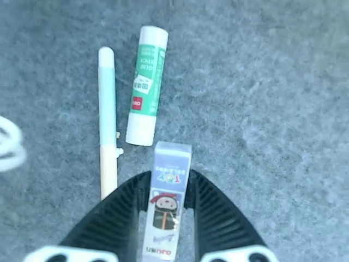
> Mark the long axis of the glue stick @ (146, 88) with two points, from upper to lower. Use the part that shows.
(154, 26) and (137, 145)
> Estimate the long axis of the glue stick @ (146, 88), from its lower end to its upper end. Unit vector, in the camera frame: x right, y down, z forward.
x=0.15, y=-0.99, z=-0.08
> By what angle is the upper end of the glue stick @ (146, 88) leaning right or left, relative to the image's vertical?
8 degrees right
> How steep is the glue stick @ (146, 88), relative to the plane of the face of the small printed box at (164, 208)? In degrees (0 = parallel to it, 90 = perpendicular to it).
10 degrees
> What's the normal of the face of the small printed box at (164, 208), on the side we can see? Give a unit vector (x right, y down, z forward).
x=-0.11, y=0.24, z=-0.97
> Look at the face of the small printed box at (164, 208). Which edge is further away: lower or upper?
lower
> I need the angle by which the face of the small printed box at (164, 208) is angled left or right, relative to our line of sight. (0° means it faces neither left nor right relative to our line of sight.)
9 degrees left
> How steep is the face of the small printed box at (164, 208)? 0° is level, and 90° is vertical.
11 degrees
